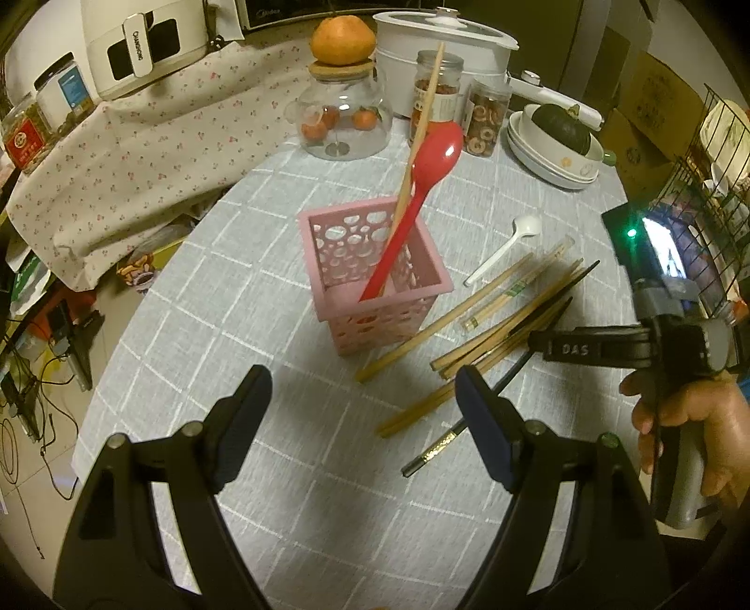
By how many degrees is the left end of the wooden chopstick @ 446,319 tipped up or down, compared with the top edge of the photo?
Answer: 35 degrees down
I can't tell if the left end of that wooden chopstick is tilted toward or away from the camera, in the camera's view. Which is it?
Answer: Toward
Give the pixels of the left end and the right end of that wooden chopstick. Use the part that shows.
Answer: 356,379 and 532,254
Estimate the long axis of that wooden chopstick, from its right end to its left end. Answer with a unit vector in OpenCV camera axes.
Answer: [-0.82, 0.48, -0.30]
